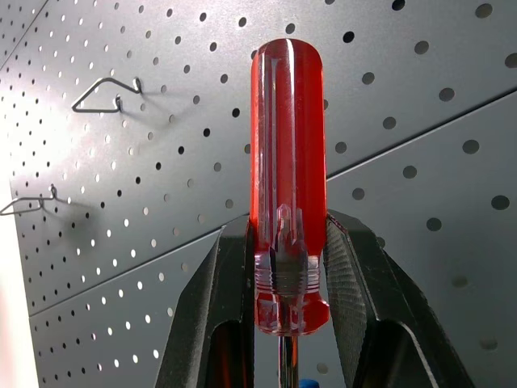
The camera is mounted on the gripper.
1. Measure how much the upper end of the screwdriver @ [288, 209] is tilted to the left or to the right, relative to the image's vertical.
to the right by 1 degree
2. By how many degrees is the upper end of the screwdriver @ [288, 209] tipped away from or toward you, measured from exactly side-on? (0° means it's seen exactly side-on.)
away from me by 1 degree
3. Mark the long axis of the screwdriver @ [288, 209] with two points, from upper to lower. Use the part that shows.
[290, 38] and [286, 387]
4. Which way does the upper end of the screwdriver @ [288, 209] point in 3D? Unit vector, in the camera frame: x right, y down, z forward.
[0.02, -1.00, 0.06]
